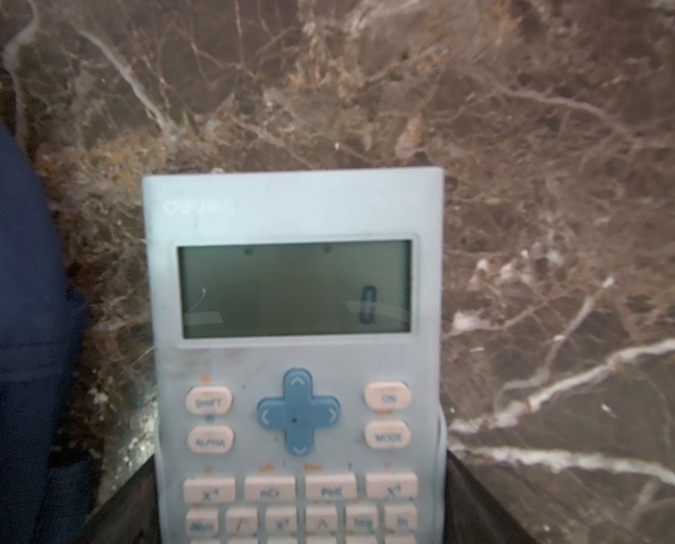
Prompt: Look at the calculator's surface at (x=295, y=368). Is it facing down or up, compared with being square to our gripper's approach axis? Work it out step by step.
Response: Normal (right, down, forward): (0.13, 0.04, -0.99)
Fingers: (-0.13, -0.45, 0.88)
Result: Up.

